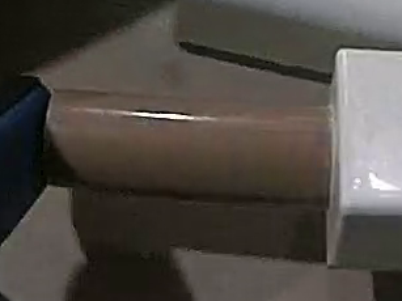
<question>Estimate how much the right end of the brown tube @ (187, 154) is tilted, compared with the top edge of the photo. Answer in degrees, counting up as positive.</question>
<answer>-5</answer>
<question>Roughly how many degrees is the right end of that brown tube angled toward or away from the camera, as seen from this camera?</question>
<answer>0 deg</answer>
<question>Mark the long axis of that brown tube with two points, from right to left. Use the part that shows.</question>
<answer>(331, 165) and (44, 139)</answer>
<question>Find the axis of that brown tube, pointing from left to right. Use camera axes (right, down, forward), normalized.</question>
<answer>[1.00, 0.08, 0.01]</answer>
